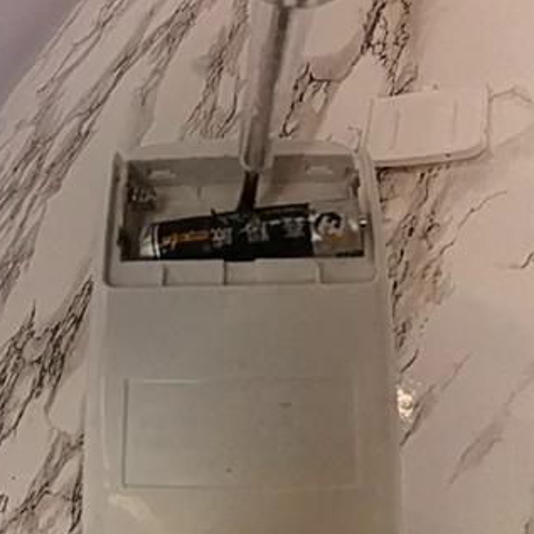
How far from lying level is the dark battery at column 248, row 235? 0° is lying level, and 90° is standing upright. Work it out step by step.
Ends: right column 363, row 227; left column 134, row 245
Axis, left to right (right, down, forward): [1.00, -0.08, 0.05]
Up: [-0.54, -0.43, -0.72]
Result: 33°

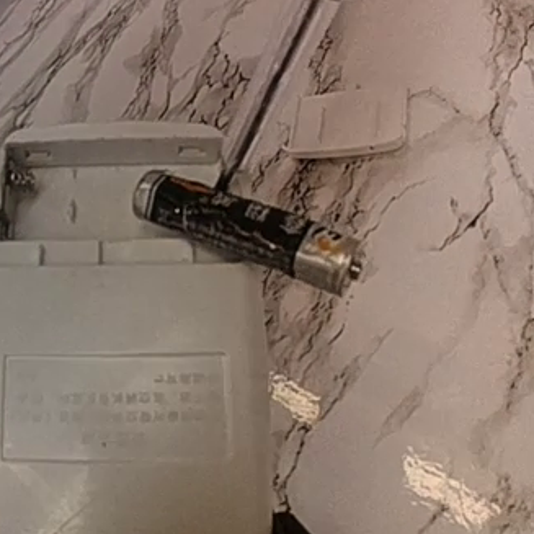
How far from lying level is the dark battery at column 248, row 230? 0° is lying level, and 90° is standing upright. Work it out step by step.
Ends: left column 135, row 191; right column 360, row 271
Axis, right to left (right, down, forward): [-0.89, -0.34, 0.31]
Up: [-0.40, -0.45, -0.80]
Result: 15°

